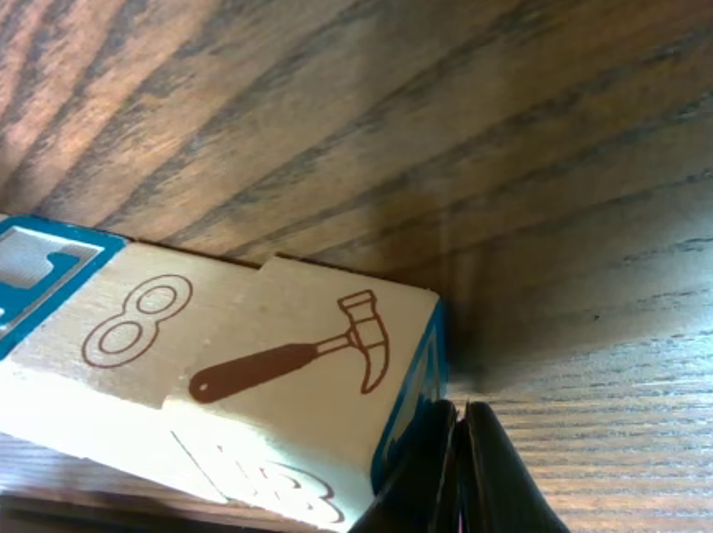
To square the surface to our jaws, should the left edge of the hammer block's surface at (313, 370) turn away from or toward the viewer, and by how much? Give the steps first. Normal (right, down, forward): x=-0.18, y=-0.66, z=-0.73
Line between the fingertips: x=0.98, y=0.01, z=-0.19
Result: Turn it toward the viewer by 2 degrees.
